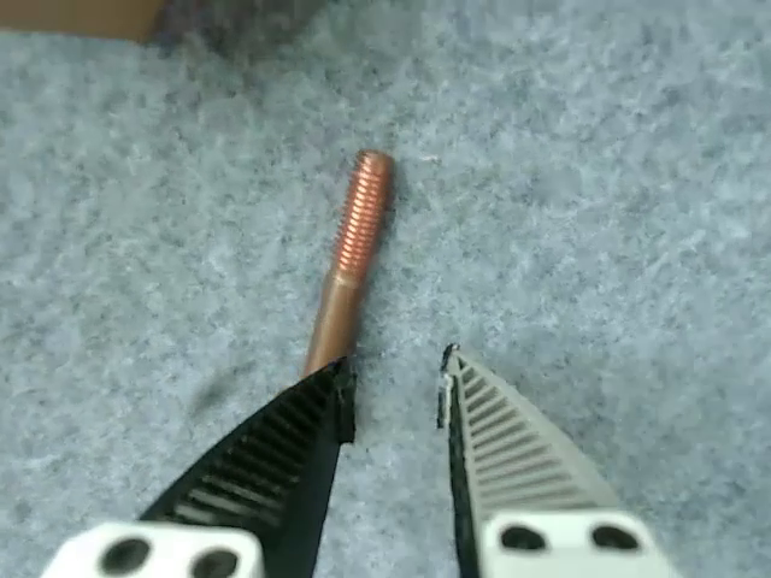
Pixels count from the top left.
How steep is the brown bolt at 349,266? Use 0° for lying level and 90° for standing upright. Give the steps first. Ends: upper 376,150; lower 322,380
Axis, lower to upper (right, down, forward): [0.24, -0.89, -0.39]
Up: [-0.08, 0.35, -0.93]
Result: 2°.
